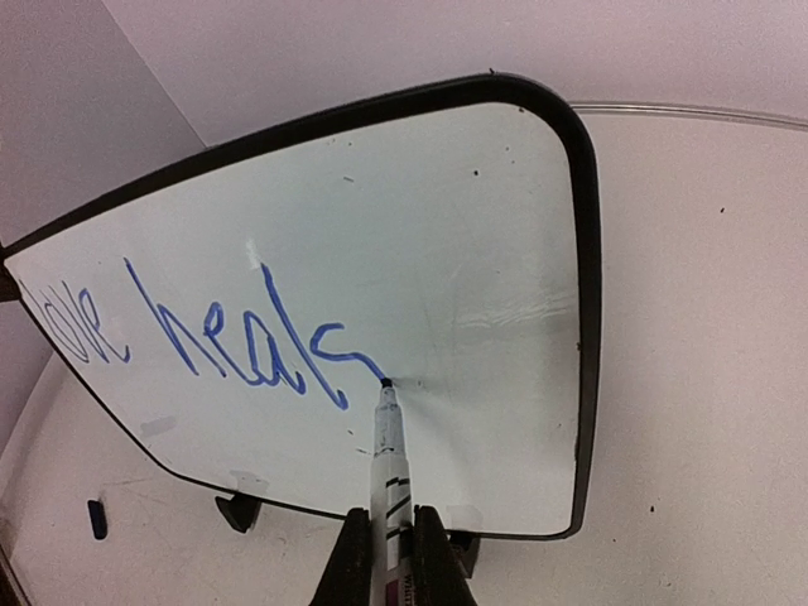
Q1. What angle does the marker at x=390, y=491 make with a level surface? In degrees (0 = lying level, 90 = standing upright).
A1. 25°

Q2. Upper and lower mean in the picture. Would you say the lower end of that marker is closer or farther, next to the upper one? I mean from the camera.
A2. closer

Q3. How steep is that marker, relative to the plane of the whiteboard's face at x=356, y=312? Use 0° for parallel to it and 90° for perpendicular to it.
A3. 67°

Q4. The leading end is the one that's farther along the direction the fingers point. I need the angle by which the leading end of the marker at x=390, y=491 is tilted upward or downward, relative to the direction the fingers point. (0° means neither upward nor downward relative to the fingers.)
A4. 1° downward

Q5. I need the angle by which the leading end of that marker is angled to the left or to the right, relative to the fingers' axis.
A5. 2° to the left

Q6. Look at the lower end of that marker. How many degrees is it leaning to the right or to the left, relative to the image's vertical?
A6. 2° to the right

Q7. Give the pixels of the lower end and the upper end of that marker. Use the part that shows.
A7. x=394, y=605 and x=387, y=378

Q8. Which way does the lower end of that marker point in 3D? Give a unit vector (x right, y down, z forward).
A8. (0.05, 0.43, -0.90)

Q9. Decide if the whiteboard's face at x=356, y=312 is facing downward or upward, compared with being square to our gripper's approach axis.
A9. downward

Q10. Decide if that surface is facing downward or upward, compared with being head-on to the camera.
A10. downward

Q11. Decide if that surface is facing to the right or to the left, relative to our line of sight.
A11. to the left

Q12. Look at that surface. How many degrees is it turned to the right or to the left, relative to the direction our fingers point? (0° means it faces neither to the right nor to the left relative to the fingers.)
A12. 17° to the left

